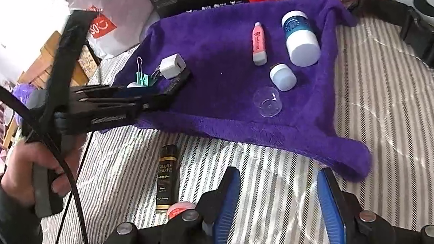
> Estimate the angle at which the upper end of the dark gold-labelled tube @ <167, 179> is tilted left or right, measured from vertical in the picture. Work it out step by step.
Ends: upper <171, 143>; lower <166, 214>
Result: Right by 4 degrees.
